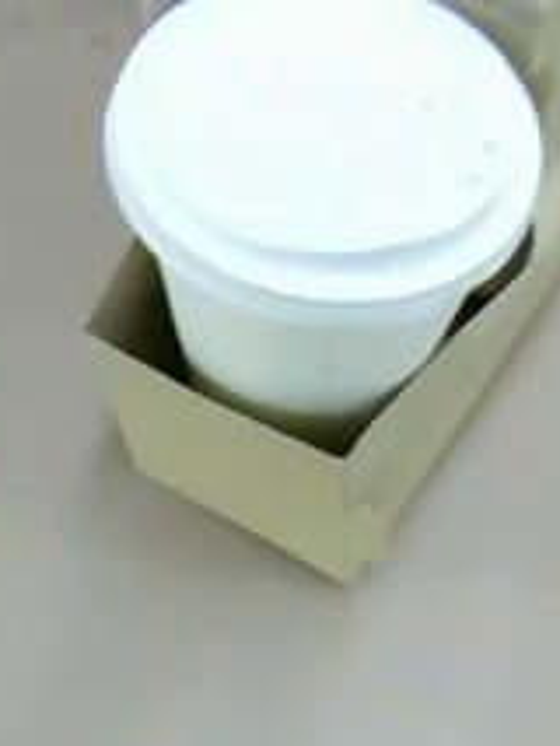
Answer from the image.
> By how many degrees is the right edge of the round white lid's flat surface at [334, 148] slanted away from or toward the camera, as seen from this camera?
6° away from the camera
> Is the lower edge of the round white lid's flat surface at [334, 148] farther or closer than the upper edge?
Closer
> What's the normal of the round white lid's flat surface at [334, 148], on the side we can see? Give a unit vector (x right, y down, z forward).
[0.05, -0.37, -0.93]
